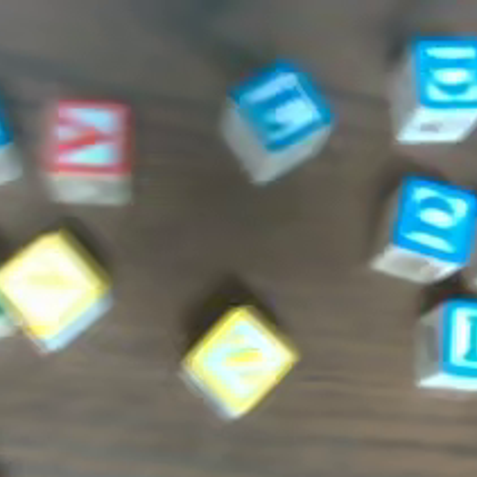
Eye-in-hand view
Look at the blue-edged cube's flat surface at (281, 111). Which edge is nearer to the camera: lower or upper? The lower edge.
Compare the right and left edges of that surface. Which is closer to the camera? The left edge.
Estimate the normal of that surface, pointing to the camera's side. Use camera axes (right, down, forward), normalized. (0.12, -0.32, -0.94)
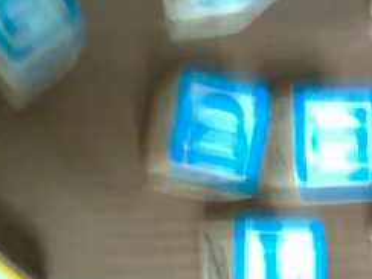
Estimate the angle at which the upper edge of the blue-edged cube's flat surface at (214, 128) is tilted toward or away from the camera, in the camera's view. 11 degrees away from the camera.
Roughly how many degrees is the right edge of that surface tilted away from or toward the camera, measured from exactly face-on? 22 degrees away from the camera.
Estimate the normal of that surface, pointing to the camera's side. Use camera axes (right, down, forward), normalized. (0.33, -0.16, -0.93)
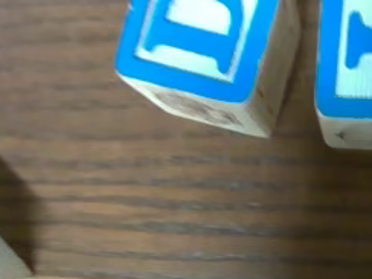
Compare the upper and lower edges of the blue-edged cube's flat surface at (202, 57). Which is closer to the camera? The lower edge.
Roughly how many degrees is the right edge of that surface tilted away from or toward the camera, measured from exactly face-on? 18 degrees toward the camera.
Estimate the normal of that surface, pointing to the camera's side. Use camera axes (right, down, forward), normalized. (-0.32, -0.22, -0.92)
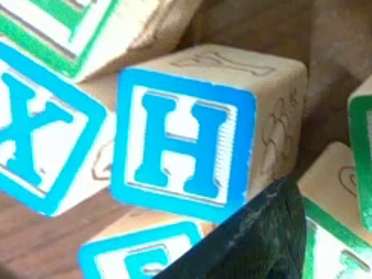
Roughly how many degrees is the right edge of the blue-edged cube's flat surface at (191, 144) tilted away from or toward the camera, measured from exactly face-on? 32 degrees toward the camera.
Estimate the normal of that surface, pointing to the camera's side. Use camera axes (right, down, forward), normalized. (-0.51, 0.29, -0.81)
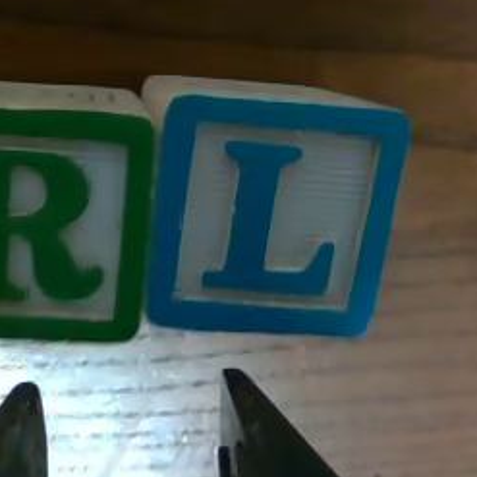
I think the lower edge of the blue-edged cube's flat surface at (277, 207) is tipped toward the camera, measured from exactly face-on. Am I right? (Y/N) N
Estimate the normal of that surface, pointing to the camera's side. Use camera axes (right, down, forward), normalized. (0.23, 0.29, -0.93)
